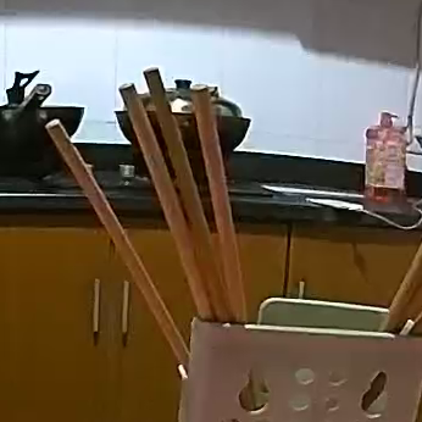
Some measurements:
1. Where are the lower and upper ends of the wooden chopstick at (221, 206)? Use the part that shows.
(239, 324) and (199, 88)
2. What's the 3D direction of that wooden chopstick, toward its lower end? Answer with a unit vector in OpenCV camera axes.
(0.14, 0.87, 0.47)
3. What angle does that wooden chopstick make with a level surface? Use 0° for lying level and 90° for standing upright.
63 degrees.
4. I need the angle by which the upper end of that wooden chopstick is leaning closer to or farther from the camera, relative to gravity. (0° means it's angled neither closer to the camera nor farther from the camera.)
Closer to the camera by 25 degrees.
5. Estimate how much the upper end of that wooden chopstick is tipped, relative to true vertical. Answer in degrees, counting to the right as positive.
-13
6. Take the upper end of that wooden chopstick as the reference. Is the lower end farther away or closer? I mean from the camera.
Farther away.
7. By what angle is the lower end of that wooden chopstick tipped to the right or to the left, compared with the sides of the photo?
To the right by 10 degrees.
